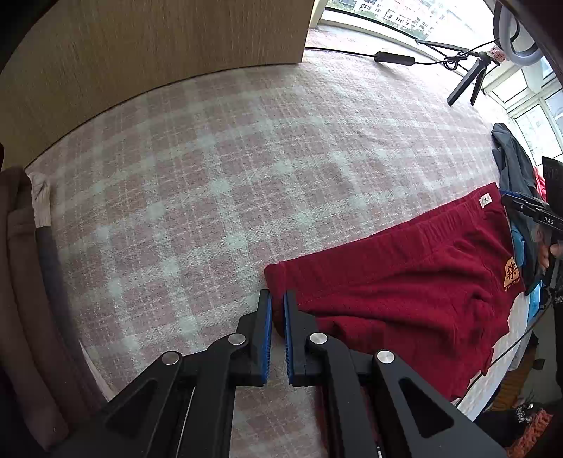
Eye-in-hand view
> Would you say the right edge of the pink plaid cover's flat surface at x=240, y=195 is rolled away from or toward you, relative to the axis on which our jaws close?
away
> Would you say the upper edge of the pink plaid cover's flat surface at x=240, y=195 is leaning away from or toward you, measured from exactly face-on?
away
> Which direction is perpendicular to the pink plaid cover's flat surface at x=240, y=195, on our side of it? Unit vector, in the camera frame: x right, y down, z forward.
[0.20, -0.22, -0.95]
